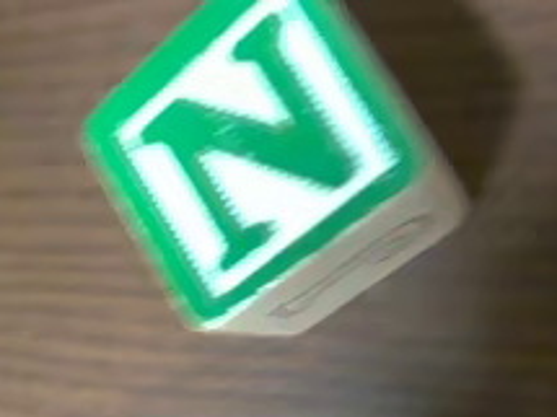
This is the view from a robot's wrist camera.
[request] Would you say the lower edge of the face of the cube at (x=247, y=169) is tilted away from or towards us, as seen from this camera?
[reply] Towards
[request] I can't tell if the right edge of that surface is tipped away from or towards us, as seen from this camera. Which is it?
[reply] Towards
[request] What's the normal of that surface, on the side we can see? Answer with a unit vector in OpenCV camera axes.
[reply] (-0.35, -0.15, -0.92)
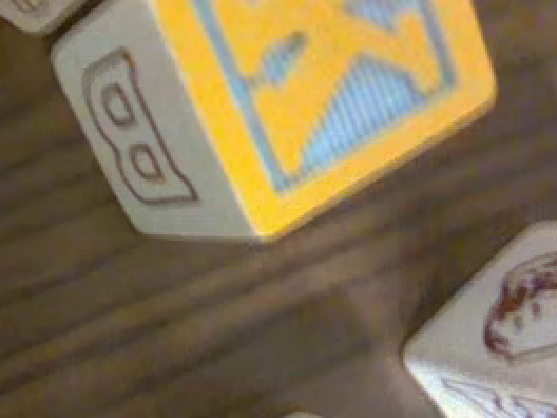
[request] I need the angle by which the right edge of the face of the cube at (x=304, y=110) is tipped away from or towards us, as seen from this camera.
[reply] Away by 35 deg
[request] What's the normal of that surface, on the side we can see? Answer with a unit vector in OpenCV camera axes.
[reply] (0.56, 0.00, -0.83)
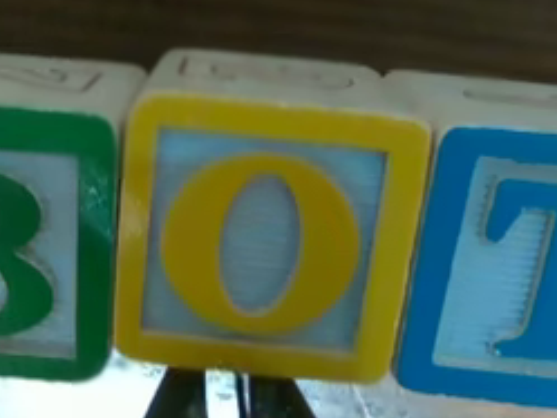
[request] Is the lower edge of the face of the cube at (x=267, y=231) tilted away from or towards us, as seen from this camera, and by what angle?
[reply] Away by 21 deg
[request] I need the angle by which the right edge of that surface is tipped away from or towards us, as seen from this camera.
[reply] Away by 3 deg
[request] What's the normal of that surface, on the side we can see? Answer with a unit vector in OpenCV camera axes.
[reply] (0.06, 0.34, -0.94)
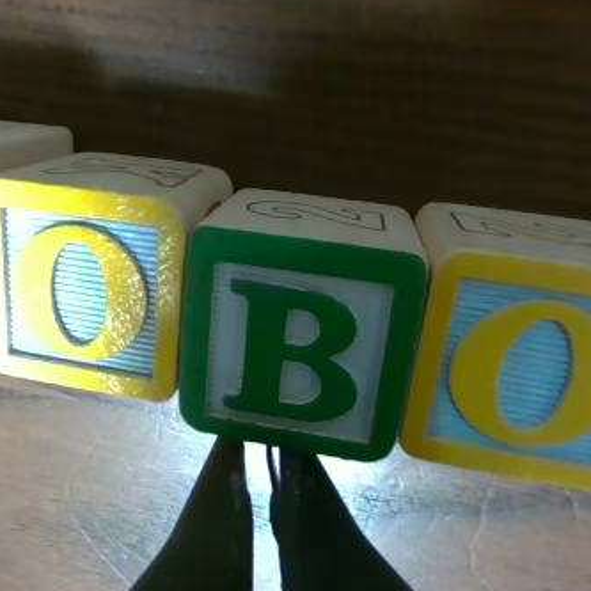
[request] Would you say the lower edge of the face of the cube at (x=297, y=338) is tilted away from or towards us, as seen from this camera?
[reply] Away
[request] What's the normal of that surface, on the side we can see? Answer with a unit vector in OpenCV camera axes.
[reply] (-0.08, 0.32, -0.94)
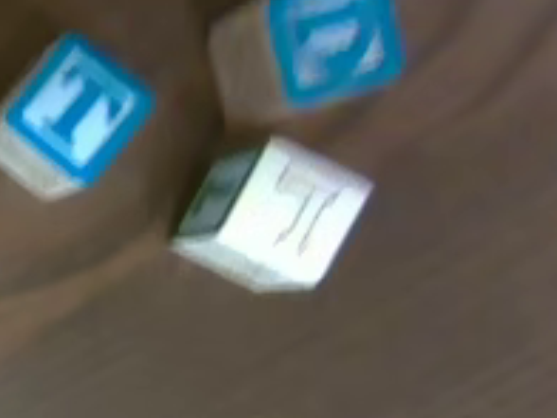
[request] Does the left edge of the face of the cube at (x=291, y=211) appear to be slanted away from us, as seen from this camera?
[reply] Nope
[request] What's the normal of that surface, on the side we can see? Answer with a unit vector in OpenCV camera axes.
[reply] (0.49, -0.09, -0.87)
